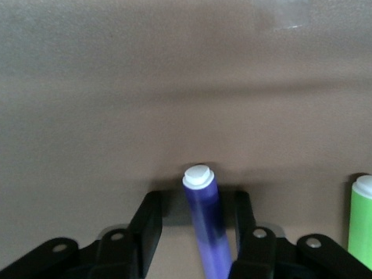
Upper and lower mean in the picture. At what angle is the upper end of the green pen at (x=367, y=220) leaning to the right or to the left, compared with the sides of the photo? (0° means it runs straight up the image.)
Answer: to the right by 5°
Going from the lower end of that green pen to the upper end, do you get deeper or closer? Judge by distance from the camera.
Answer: closer
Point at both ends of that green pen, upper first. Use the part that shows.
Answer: (x=371, y=175) and (x=362, y=269)
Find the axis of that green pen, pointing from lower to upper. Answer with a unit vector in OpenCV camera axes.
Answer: [-0.11, -0.90, -0.42]
